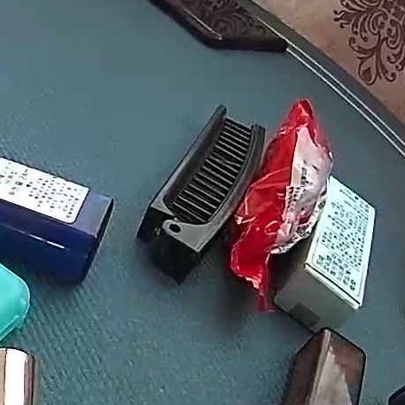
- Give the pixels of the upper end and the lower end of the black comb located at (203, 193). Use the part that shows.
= (249, 119) and (155, 266)
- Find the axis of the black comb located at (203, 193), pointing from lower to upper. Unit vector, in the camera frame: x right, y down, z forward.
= x=0.33, y=-0.51, z=0.80
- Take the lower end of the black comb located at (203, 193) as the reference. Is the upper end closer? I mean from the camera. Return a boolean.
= false
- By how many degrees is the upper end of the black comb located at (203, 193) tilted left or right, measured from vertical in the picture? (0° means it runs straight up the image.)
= right by 32°
